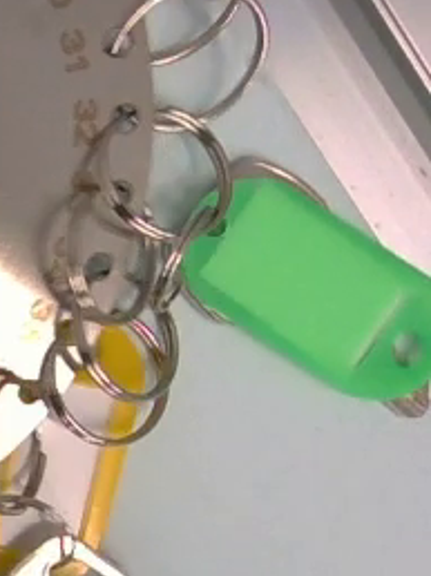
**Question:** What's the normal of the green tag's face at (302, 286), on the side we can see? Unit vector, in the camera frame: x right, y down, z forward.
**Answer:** x=0.42, y=0.05, z=-0.91

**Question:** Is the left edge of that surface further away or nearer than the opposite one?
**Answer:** Nearer.

